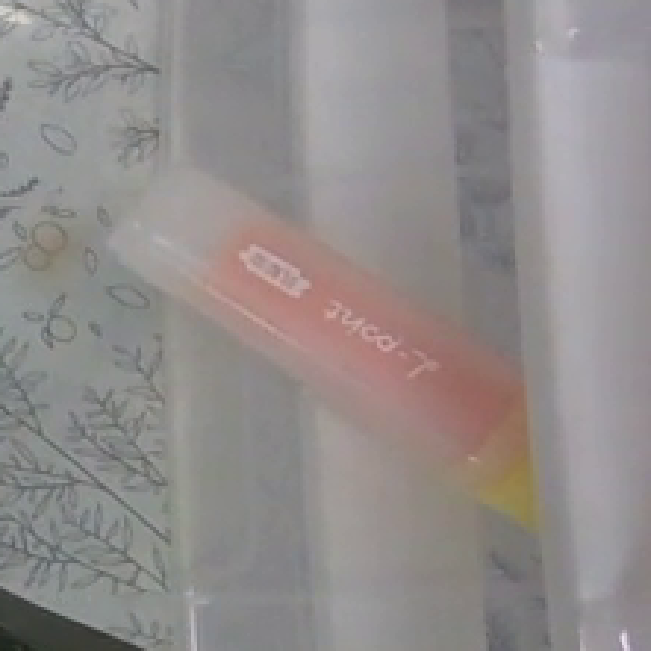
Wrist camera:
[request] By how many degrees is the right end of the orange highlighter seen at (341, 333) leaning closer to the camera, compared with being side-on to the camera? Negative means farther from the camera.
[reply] -17
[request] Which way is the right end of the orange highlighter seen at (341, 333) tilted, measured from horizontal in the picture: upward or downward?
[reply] down
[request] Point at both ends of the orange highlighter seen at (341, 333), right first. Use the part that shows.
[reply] (575, 490) and (142, 198)
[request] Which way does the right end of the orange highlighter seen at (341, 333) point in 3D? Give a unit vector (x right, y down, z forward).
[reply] [0.74, 0.61, 0.27]
